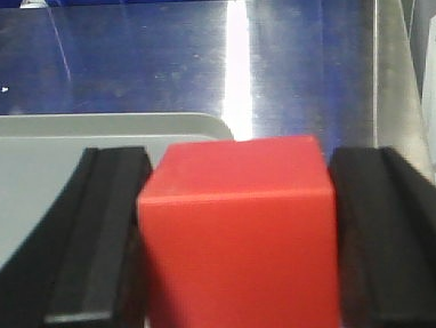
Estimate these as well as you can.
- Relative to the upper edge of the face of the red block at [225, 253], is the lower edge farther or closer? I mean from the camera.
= Farther.
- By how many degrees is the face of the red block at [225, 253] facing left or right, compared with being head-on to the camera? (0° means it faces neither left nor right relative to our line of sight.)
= 7 deg right.
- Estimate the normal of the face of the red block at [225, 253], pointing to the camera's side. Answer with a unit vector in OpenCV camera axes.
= [0.09, 0.40, -0.91]
